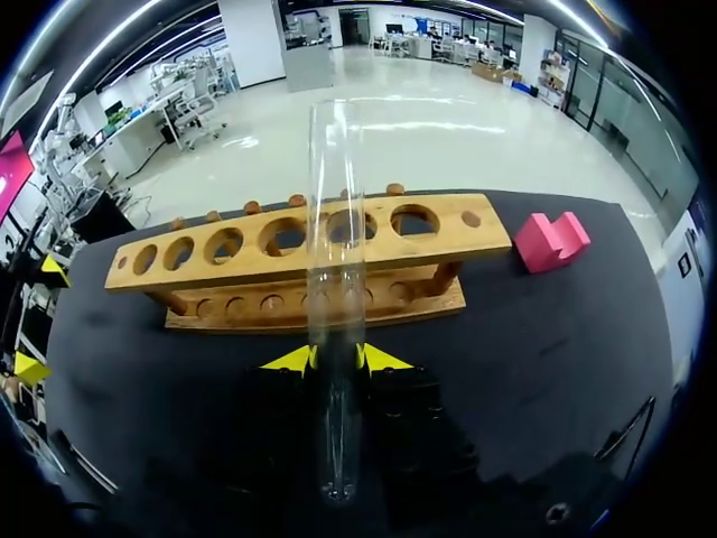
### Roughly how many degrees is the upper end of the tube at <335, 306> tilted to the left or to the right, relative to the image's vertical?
0°

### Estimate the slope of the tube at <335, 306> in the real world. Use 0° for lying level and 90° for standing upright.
28°

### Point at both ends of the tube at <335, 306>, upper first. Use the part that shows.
<336, 101> and <338, 507>

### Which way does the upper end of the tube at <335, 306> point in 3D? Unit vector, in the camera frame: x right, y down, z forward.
[-0.01, -1.00, 0.06]

